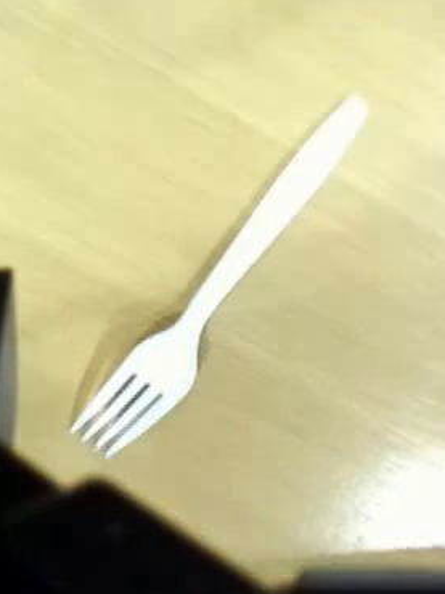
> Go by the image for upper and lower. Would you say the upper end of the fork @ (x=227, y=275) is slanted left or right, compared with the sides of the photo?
Right.
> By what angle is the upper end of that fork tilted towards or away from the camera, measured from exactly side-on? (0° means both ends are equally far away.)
Away from the camera by 3 degrees.
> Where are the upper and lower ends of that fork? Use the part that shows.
(x=359, y=99) and (x=94, y=452)
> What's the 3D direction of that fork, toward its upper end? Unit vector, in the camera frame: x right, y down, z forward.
(0.60, -0.80, 0.03)
